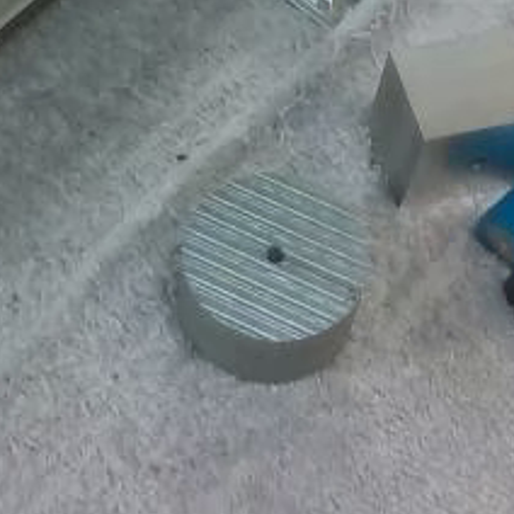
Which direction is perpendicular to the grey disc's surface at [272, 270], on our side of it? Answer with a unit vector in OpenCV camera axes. [0.08, -0.42, -0.90]
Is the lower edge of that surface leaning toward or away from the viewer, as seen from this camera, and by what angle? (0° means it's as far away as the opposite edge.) Toward by 25 deg.
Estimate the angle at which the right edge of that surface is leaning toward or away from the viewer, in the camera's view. Away by 6 deg.
